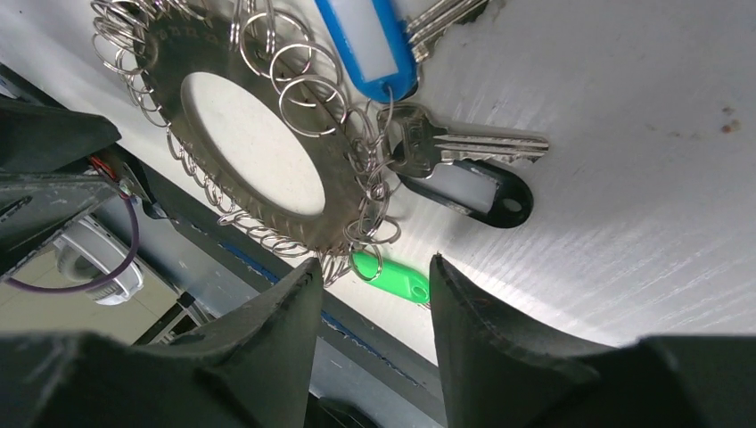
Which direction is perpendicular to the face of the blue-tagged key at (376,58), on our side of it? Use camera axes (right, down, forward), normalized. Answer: x=-0.52, y=0.64, z=-0.57
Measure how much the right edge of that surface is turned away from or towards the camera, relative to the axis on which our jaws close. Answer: Towards by 31 deg
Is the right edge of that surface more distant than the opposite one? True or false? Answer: False
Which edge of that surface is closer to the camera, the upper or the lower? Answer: Upper
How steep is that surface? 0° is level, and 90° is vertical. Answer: 4 deg
